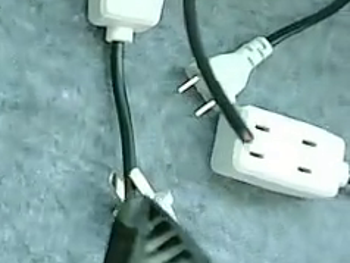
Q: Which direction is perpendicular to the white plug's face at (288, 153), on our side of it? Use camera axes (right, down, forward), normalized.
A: (0.44, -0.22, -0.87)
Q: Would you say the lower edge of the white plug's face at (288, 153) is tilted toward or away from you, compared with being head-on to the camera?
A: toward
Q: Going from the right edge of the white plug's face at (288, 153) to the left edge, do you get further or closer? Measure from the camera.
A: closer
